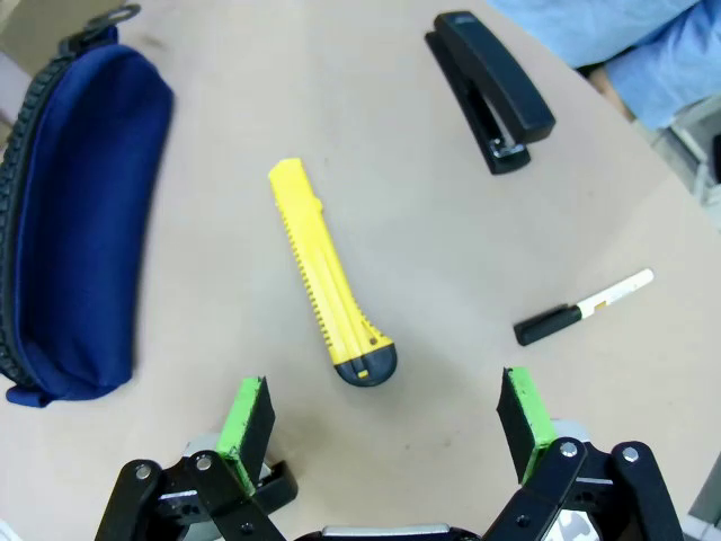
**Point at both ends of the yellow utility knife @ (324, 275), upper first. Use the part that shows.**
(281, 161) and (369, 387)

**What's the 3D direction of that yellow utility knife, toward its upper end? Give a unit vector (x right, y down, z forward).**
(-0.37, -0.92, 0.14)

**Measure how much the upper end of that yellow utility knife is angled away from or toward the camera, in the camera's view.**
away from the camera by 10°

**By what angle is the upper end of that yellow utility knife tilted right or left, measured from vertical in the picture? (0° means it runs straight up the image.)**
left by 21°

